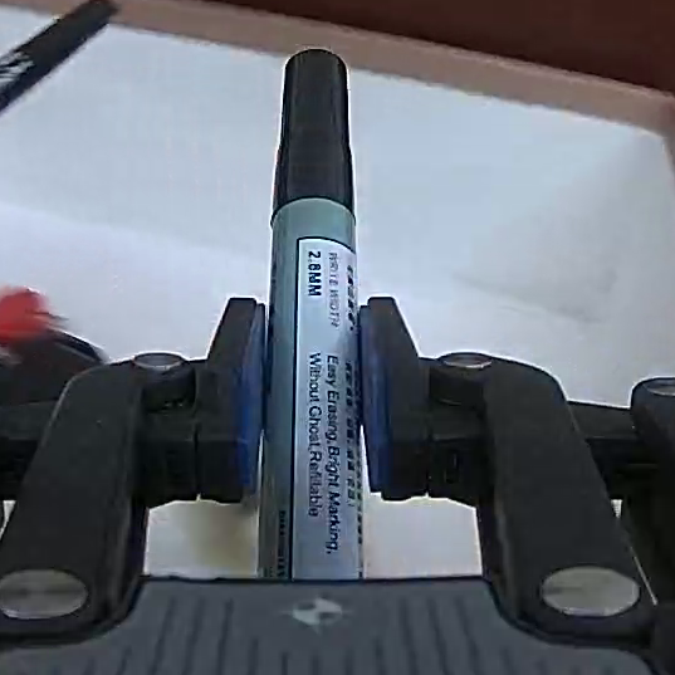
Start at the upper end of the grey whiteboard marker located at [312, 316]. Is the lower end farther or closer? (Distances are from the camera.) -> closer
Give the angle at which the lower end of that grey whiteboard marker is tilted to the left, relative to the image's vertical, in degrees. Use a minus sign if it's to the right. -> 1
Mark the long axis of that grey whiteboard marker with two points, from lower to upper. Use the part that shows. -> [307, 579] and [318, 50]
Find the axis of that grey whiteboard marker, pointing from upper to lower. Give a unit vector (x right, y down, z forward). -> (0.00, 0.75, -0.66)
